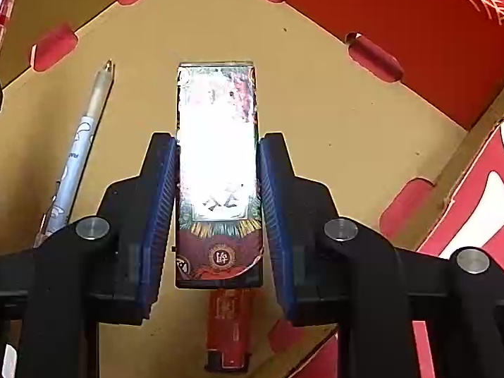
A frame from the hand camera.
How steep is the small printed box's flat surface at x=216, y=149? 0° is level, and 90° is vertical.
10°
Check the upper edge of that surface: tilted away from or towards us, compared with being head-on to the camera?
away
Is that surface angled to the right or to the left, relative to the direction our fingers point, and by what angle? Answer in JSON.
{"direction": "left", "degrees": 3}
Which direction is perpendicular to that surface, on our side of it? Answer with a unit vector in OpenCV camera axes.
[0.04, -0.16, -0.99]
